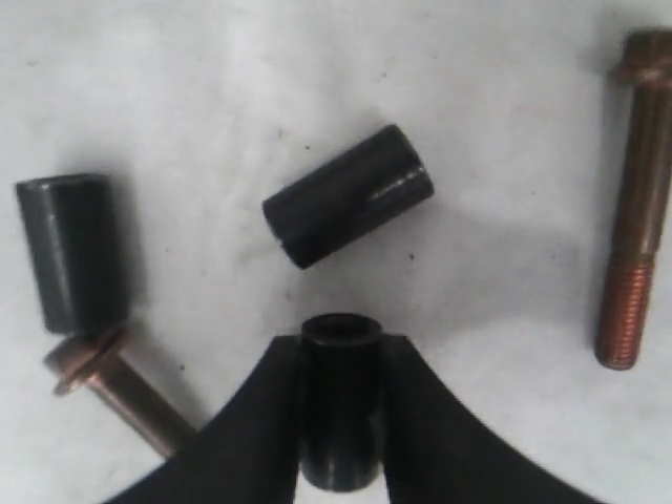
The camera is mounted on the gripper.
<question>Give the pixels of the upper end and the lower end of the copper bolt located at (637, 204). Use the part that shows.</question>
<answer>(651, 29) and (623, 370)</answer>
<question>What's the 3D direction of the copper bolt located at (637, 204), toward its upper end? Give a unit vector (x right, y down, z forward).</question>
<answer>[-0.07, -0.95, -0.30]</answer>
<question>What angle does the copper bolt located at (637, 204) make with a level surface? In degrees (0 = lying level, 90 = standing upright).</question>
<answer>1°</answer>
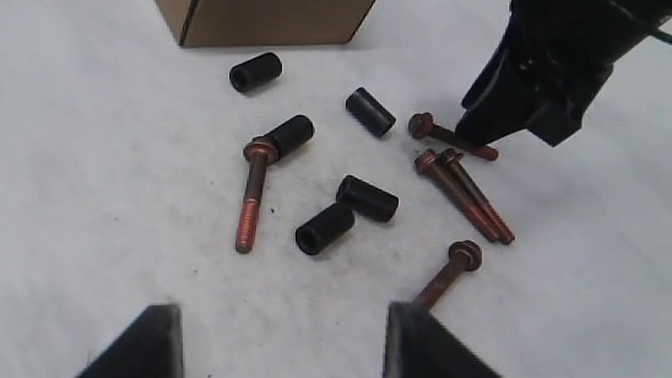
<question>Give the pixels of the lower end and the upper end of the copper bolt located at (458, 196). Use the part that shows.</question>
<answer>(498, 239) and (420, 154)</answer>
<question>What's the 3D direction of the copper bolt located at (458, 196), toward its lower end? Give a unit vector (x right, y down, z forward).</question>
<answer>[0.63, 0.75, -0.19]</answer>
